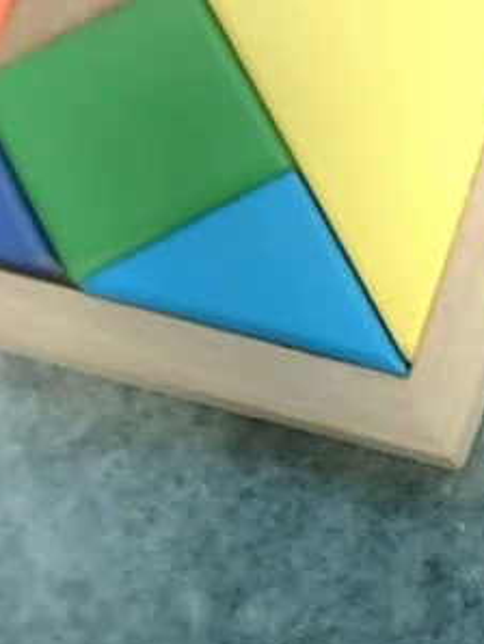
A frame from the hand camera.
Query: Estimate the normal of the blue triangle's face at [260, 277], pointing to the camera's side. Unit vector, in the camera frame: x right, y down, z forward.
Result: [-0.36, -0.32, -0.87]
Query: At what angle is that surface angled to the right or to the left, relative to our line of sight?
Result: to the left by 22 degrees
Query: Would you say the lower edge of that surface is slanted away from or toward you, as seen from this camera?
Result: toward me
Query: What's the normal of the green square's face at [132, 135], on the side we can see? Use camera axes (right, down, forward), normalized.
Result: [-0.36, -0.33, -0.87]
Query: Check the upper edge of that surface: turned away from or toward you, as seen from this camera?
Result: away from me
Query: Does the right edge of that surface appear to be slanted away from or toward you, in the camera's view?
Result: toward me
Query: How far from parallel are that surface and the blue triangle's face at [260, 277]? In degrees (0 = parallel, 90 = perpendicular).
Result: 0 degrees
